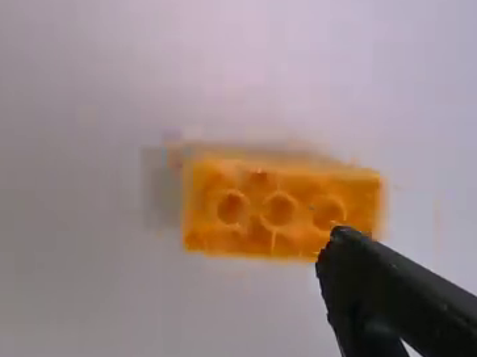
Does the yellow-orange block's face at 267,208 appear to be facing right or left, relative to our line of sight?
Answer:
right
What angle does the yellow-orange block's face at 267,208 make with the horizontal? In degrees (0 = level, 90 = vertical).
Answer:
2 degrees
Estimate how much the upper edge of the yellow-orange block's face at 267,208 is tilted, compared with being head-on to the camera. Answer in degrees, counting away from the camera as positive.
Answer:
-19
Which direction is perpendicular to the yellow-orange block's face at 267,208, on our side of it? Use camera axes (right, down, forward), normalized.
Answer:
[0.29, 0.26, -0.92]
